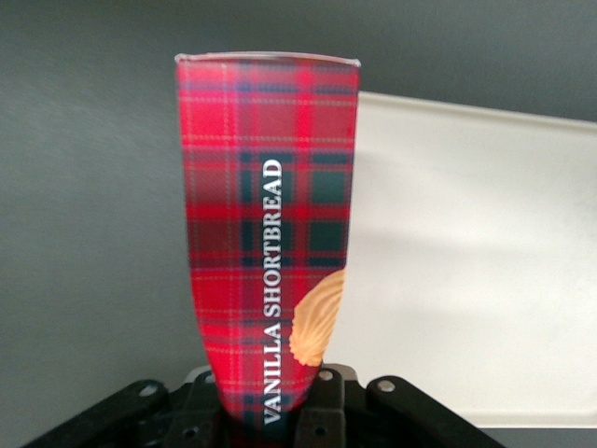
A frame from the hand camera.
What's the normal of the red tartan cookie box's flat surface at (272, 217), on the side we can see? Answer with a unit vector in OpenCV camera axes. x=0.04, y=0.26, z=-0.97
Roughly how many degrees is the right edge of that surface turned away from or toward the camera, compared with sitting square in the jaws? away by 3 degrees
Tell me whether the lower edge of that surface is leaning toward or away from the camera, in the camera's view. away
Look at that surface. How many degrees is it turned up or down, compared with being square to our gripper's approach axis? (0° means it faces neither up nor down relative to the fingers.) down by 6 degrees
